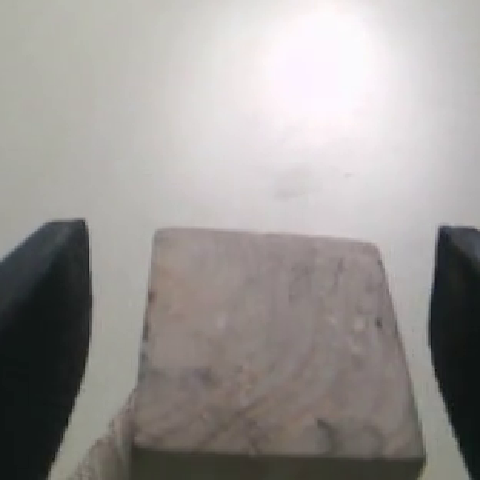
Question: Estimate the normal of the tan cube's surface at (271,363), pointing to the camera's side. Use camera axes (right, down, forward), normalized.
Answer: [0.10, -0.70, -0.71]

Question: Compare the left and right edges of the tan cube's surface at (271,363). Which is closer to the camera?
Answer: The left edge

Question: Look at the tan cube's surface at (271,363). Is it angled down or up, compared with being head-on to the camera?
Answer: Up

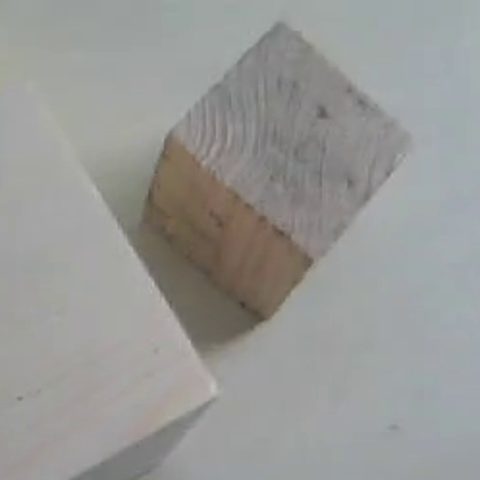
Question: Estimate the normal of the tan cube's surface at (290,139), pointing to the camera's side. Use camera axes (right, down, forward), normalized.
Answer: [0.23, -0.37, -0.90]

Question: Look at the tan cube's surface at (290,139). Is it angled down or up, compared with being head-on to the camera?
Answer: Up

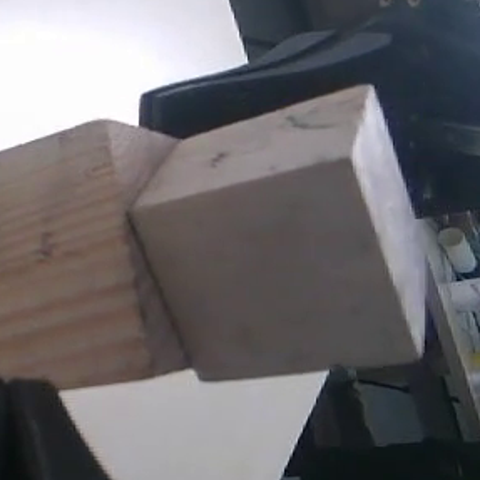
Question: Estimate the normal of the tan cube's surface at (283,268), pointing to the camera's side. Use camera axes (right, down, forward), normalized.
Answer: [-0.19, 0.43, -0.88]

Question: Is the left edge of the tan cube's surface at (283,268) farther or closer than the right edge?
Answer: Farther

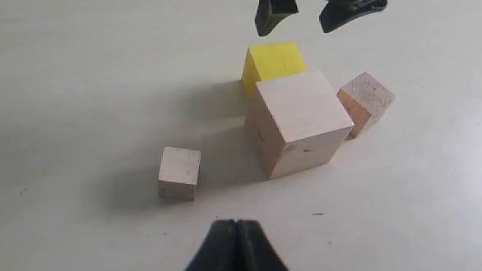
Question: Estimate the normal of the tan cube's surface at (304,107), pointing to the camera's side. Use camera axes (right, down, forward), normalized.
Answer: [0.15, -0.56, -0.82]

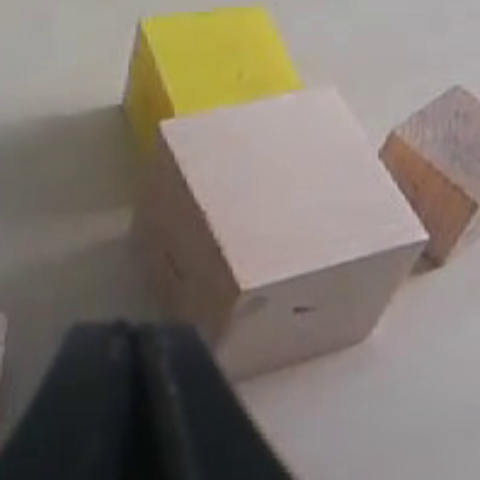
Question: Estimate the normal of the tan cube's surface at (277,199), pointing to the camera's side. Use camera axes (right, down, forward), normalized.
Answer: [0.22, -0.55, -0.80]

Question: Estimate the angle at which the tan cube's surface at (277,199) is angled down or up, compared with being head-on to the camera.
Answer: Up by 37°

